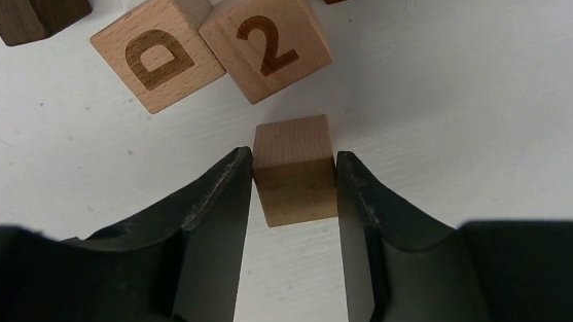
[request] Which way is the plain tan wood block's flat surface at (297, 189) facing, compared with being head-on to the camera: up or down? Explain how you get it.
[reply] Normal (right, down, forward): (-0.04, 0.61, -0.79)
Result: down
